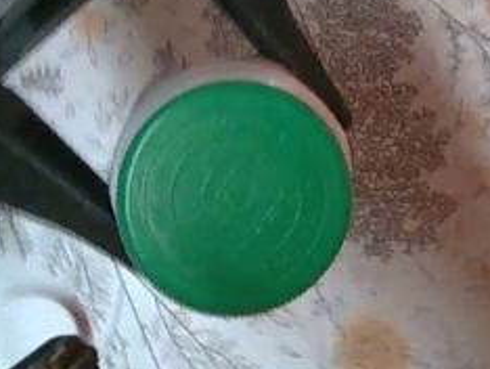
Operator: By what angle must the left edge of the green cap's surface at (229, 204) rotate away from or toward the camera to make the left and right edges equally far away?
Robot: 0 degrees
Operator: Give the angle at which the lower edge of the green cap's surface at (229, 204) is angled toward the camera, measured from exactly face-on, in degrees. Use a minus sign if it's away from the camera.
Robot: -5
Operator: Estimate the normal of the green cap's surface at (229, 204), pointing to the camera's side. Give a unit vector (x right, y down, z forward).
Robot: [0.03, 0.07, -1.00]
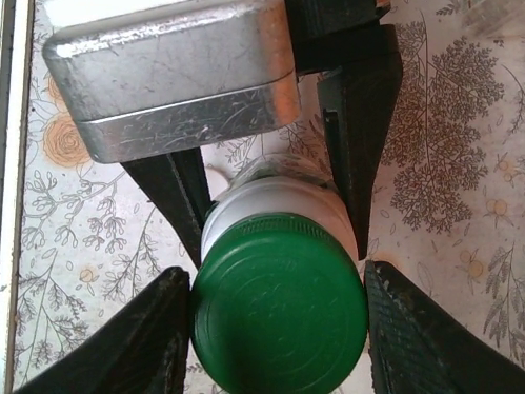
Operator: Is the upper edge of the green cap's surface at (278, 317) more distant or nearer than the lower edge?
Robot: nearer
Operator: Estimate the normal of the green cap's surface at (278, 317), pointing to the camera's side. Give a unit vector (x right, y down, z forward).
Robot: [-0.03, 0.17, -0.99]
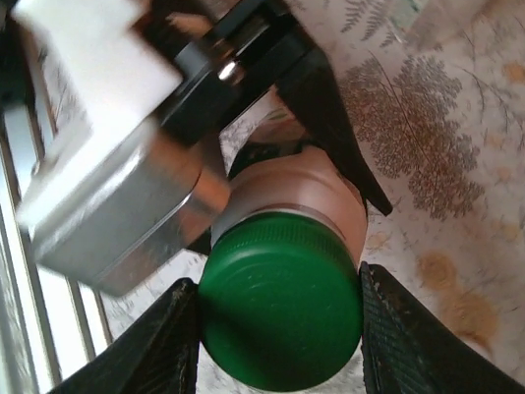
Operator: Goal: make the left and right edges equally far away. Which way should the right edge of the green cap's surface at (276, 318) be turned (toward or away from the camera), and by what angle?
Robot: turn it 4 degrees away from the camera
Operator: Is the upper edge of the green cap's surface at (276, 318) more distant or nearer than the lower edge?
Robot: nearer
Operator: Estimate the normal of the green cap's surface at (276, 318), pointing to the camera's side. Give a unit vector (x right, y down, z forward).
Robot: [-0.09, 0.36, -0.93]
